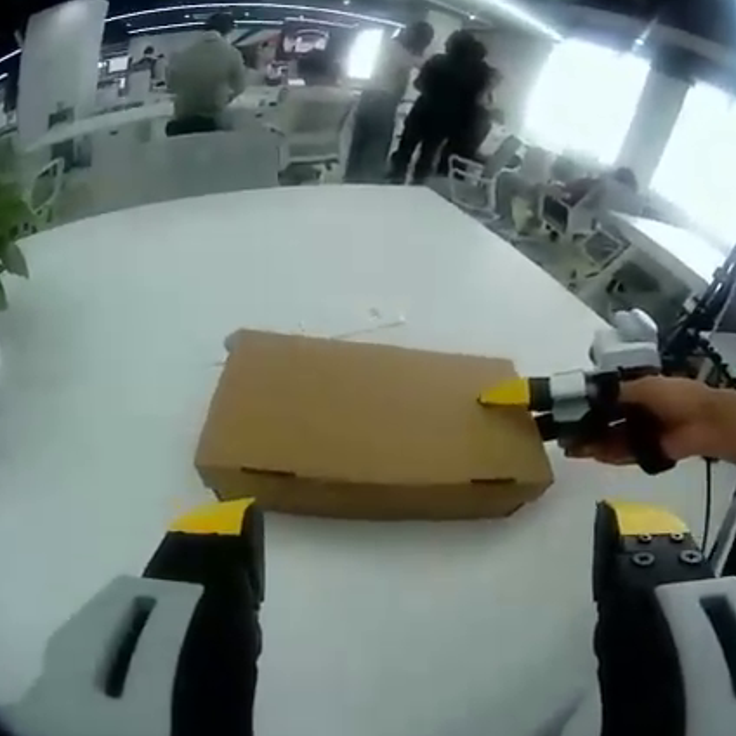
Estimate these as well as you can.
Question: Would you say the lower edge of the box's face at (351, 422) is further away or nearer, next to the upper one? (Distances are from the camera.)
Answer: Nearer.

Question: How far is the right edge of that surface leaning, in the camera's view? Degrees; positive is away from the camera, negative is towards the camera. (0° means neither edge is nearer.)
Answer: 7

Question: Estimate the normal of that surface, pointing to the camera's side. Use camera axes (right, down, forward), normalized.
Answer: x=0.14, y=-0.69, z=-0.71

